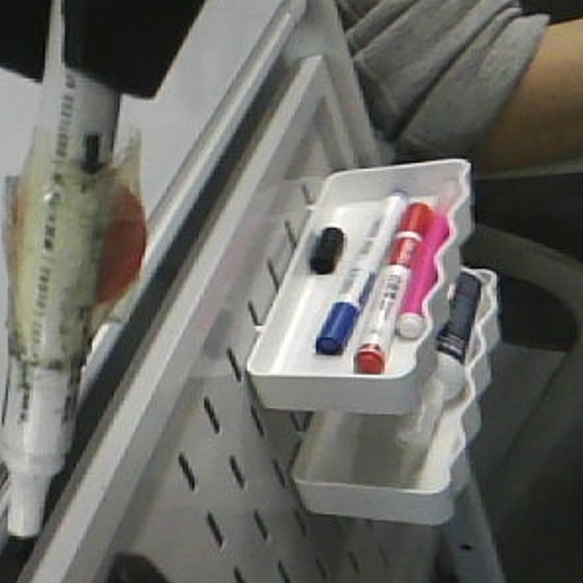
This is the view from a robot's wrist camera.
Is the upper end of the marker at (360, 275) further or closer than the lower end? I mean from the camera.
further

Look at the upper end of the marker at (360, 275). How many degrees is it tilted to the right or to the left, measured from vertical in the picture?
right by 24°

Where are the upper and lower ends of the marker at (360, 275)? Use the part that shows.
(398, 191) and (324, 355)

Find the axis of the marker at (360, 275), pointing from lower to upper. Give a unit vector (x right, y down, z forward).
(0.30, -0.64, 0.71)

